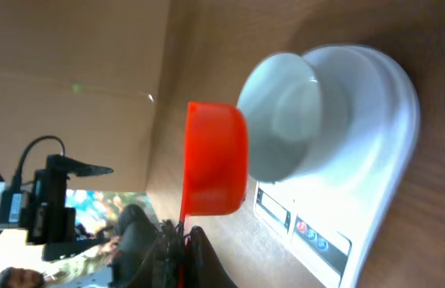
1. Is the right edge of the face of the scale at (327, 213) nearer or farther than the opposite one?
Nearer.
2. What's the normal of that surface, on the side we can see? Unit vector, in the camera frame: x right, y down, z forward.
(-0.89, 0.05, -0.45)
